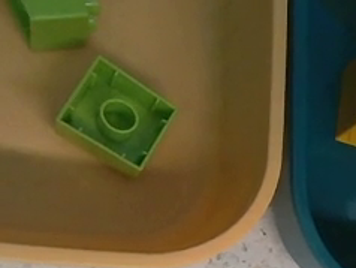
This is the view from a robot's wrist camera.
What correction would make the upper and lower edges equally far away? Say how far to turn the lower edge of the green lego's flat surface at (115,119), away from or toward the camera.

Turn it away from the camera by 17 degrees.

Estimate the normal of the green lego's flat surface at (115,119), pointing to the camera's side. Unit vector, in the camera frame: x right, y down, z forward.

[0.04, -0.28, -0.96]

